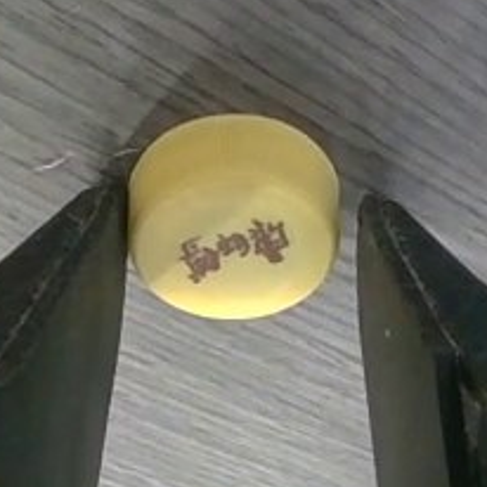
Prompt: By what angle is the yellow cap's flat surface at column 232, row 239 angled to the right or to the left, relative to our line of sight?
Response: 1° left

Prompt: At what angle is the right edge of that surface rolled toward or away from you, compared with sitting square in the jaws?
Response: 0°

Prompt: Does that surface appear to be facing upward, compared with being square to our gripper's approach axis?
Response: yes

